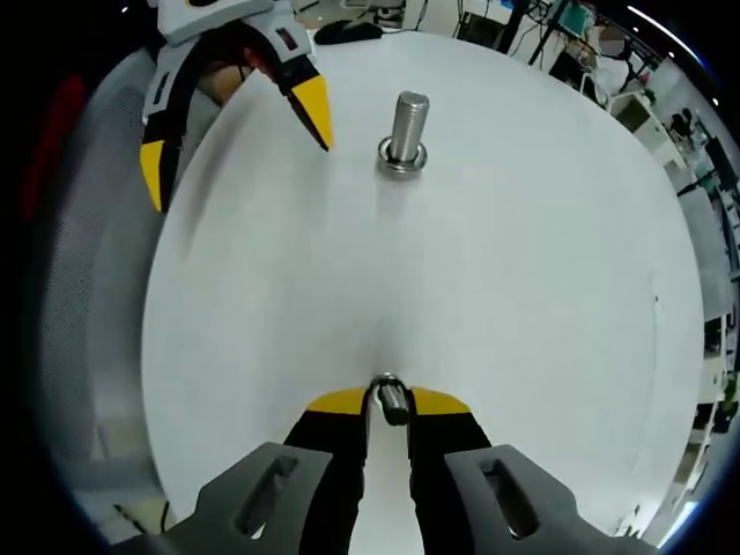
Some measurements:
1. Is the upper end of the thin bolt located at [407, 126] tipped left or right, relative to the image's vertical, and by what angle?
Right by 12 degrees.
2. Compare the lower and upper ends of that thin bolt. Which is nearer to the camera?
Upper.
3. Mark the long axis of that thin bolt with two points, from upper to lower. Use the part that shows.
[414, 92] and [400, 161]
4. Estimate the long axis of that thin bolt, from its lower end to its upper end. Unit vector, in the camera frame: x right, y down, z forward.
(0.03, -0.28, -0.96)
